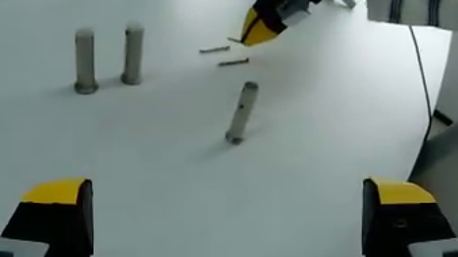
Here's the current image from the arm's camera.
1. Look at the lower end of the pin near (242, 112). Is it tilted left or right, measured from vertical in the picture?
Left
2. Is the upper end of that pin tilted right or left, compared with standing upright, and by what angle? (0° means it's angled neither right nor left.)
0 degrees
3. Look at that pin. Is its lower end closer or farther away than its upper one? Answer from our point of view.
Farther away
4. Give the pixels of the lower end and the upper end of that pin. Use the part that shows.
(231, 143) and (253, 82)
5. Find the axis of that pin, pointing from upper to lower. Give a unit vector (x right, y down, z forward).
(-0.24, 0.72, 0.65)
